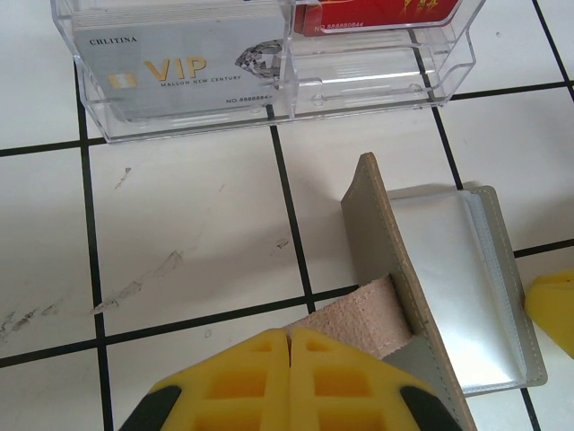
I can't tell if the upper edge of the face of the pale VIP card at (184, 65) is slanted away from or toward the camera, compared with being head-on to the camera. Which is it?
Toward the camera.
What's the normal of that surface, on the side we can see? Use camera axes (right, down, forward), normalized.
(0.22, 0.89, -0.40)
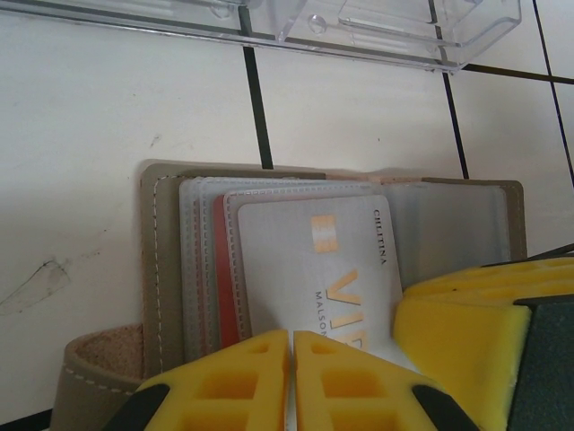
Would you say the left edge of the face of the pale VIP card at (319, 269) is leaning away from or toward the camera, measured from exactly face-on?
Toward the camera.
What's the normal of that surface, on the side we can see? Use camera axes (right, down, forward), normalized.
(0.46, -0.13, -0.88)
